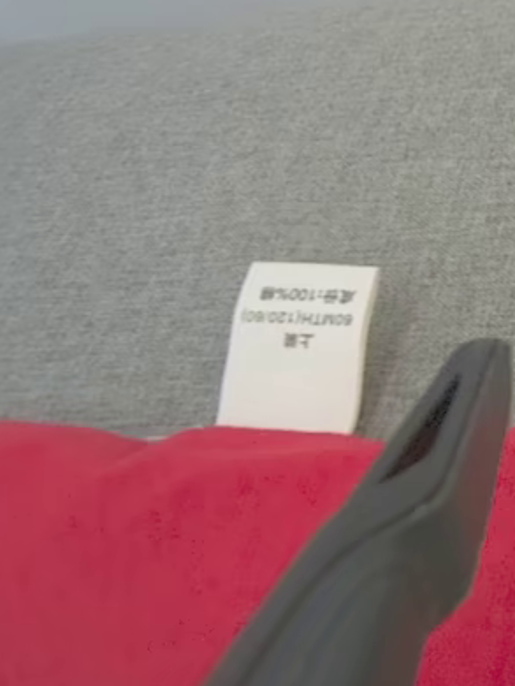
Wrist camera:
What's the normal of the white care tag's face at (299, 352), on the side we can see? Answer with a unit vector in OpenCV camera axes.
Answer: x=-0.48, y=-0.25, z=-0.84
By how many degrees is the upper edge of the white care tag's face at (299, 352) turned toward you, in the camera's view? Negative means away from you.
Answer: -16
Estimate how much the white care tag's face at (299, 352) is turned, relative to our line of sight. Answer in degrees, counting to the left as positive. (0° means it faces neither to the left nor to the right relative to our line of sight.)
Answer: 27
